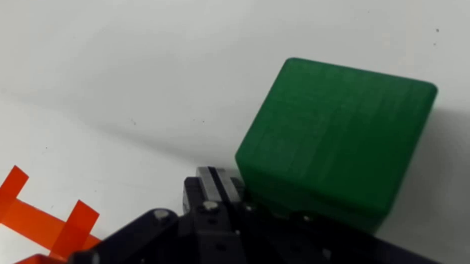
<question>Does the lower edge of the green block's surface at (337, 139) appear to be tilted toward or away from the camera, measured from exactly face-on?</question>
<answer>toward the camera</answer>
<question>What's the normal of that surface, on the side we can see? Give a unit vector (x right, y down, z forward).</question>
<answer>x=-0.19, y=-0.48, z=-0.86</answer>
